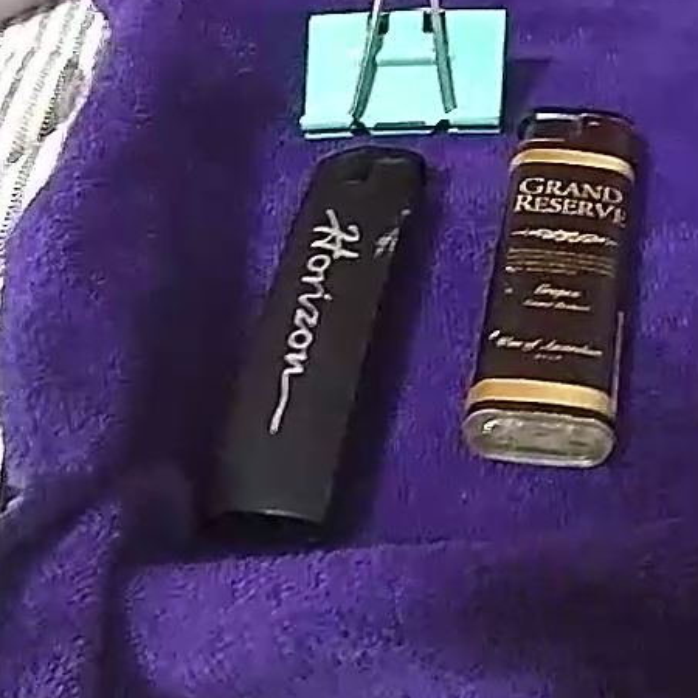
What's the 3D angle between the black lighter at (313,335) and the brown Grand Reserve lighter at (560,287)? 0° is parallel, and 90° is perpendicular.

1 degree.

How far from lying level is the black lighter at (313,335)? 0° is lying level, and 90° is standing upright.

0 degrees.

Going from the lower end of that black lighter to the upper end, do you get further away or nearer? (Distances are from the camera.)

Further away.

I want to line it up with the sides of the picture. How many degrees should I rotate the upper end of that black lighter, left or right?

Turn it left by 17 degrees.

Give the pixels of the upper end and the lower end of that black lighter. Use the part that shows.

(377,140) and (260,533)

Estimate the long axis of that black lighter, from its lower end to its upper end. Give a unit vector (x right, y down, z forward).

[0.20, -0.78, 0.59]

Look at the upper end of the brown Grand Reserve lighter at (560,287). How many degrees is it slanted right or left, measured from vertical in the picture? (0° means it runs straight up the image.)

Right by 8 degrees.

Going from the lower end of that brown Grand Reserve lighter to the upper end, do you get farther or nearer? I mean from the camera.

Farther.

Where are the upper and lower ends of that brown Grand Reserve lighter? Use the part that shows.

(588,109) and (535,466)

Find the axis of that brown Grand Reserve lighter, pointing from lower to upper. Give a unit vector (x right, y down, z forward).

[0.21, -0.78, 0.59]

